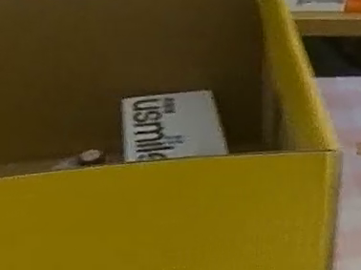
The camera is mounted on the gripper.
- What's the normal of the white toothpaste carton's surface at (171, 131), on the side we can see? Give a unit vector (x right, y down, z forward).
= (-0.04, -0.87, -0.49)
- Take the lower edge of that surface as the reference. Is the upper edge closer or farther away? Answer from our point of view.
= farther away
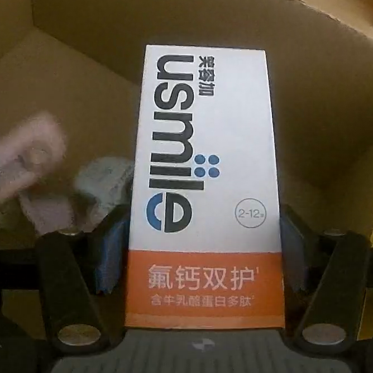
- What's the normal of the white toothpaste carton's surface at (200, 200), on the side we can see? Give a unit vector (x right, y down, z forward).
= (0.04, -0.37, -0.93)
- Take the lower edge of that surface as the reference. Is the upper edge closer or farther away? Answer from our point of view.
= farther away
